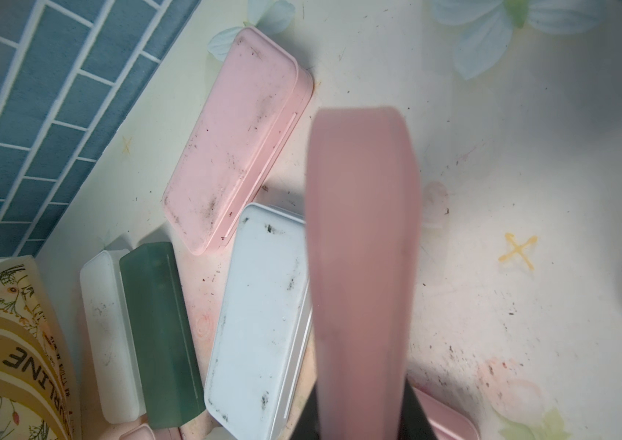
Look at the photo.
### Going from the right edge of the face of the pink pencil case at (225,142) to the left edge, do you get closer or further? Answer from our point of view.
Further

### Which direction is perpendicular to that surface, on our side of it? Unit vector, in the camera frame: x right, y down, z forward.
[-0.53, -0.02, -0.84]

